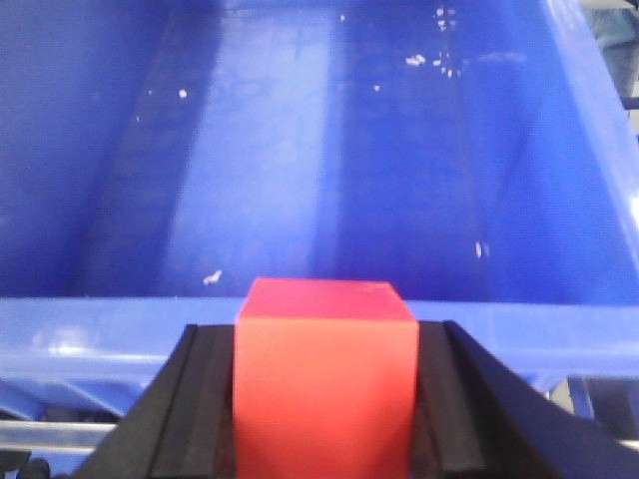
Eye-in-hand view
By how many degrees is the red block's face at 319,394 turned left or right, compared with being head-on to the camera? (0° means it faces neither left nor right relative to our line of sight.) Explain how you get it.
Normal (right, down, forward): [0.07, 0.15, -0.99]
Result: right by 4 degrees

